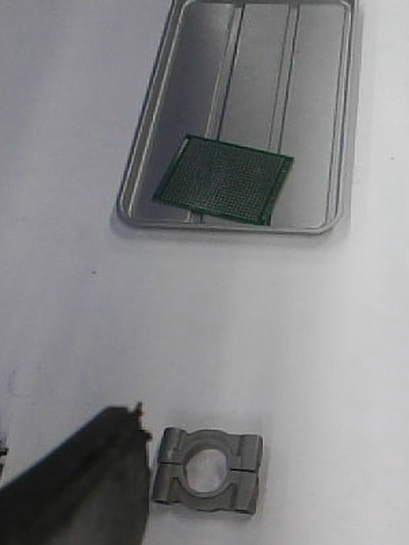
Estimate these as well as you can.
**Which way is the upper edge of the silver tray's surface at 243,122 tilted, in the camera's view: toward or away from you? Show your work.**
Normal (right, down, forward): x=-0.16, y=-0.53, z=-0.83
Result: away from me

